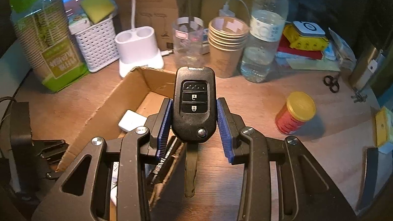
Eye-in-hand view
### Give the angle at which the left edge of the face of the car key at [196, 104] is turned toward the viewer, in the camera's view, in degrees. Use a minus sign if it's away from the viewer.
0

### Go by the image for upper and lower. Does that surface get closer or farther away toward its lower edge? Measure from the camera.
closer

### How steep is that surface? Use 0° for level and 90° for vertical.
16 degrees

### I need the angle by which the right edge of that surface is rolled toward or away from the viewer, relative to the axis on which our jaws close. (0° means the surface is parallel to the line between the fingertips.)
toward by 1 degree

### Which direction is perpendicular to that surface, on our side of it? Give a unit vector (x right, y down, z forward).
[0.01, -0.23, -0.97]

